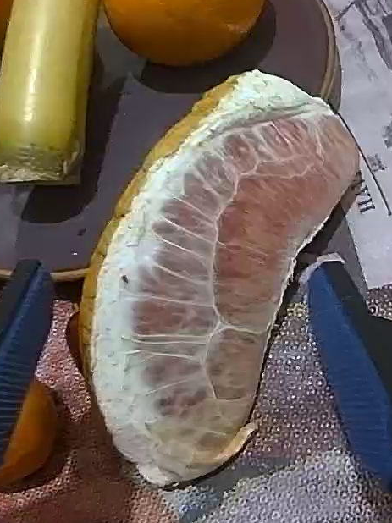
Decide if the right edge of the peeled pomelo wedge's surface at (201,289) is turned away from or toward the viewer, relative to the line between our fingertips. away from the viewer
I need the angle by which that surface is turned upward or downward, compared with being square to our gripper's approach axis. upward by 30 degrees
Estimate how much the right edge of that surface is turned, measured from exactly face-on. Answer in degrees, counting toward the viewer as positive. -21
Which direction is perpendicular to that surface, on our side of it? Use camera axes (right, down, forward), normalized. (0.35, -0.04, -0.94)
